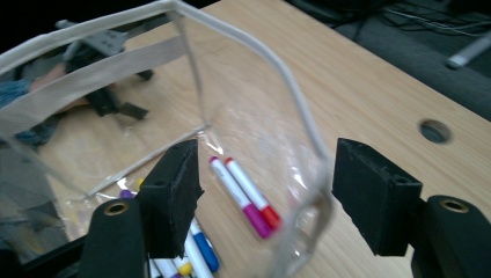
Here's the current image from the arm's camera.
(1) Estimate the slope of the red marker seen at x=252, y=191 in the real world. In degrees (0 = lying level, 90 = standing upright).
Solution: 1 deg
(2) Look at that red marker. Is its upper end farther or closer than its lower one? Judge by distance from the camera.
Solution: farther
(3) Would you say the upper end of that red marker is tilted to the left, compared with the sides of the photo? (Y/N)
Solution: Y
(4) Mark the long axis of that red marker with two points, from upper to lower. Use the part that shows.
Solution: x=227, y=158 and x=278, y=226
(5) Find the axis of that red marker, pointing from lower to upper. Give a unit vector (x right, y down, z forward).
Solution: x=-0.57, y=-0.67, z=0.48
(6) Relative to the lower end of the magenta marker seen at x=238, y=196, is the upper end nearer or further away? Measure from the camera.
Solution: further away
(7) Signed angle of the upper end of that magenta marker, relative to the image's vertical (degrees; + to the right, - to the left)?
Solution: -36
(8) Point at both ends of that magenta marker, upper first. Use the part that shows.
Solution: x=211, y=157 and x=268, y=236
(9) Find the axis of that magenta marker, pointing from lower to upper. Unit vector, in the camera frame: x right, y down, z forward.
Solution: x=-0.57, y=-0.66, z=0.49
